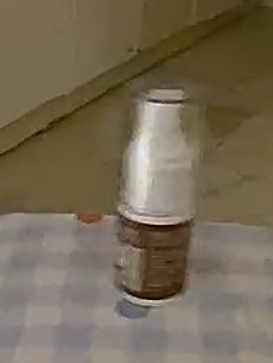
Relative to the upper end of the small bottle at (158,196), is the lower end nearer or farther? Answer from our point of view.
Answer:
farther
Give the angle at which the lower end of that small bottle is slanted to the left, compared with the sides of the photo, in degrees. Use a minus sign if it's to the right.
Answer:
5
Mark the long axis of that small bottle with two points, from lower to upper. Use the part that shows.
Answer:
(147,306) and (168,87)
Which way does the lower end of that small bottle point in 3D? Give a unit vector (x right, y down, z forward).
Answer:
x=-0.08, y=0.95, z=0.31
